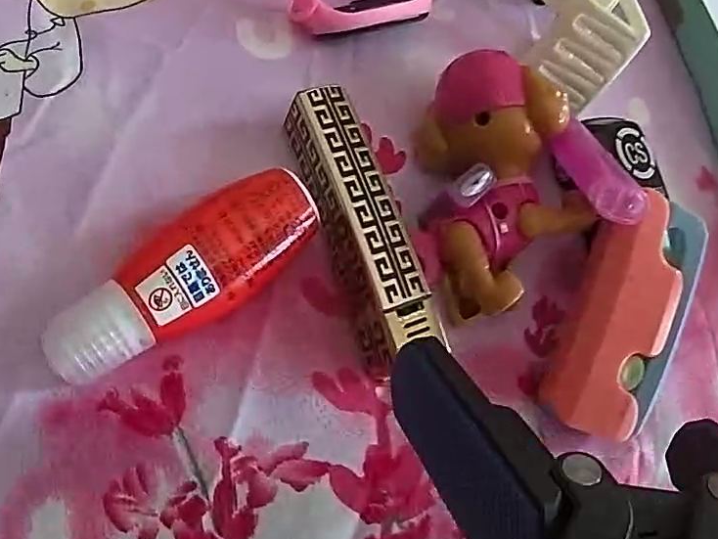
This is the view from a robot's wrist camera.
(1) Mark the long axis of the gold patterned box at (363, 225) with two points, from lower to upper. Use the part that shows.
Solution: (412, 364) and (307, 88)
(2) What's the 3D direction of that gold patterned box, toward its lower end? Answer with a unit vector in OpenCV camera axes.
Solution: x=0.35, y=0.92, z=-0.16
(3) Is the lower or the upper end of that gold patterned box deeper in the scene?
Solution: Upper.
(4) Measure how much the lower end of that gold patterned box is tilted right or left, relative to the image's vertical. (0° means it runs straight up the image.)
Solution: Right by 21 degrees.
